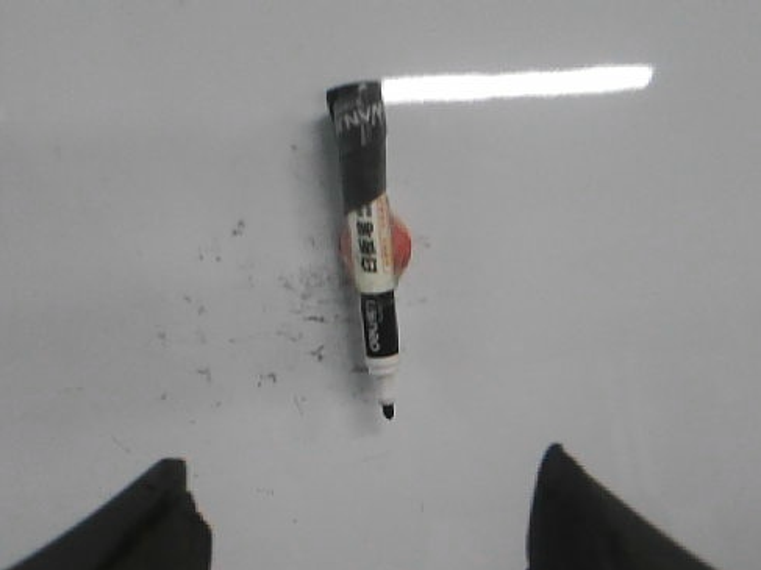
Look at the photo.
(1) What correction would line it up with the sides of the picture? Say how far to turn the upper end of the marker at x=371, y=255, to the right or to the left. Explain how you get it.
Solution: Ends: upper x=354, y=82; lower x=388, y=419
Result: turn it 6° right
